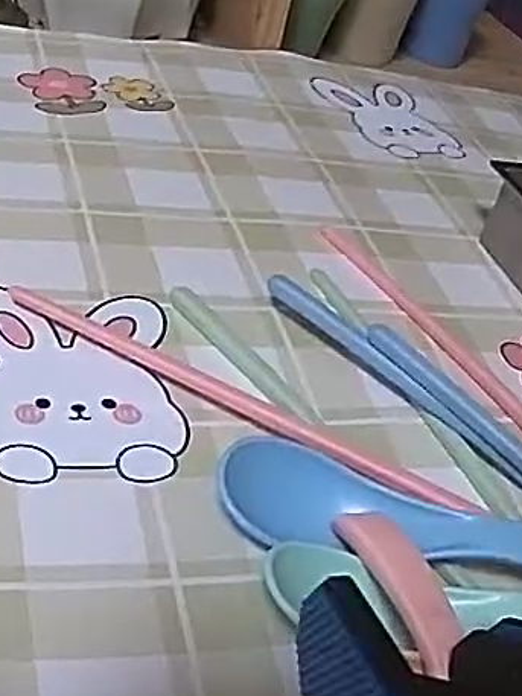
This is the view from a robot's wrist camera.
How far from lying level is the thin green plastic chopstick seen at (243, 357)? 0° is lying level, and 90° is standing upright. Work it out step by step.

Ends: right (316, 423); left (169, 290)
Axis, left to right (right, down, forward): [0.70, 0.62, -0.36]
Up: [0.27, -0.75, -0.61]
Result: 3 degrees

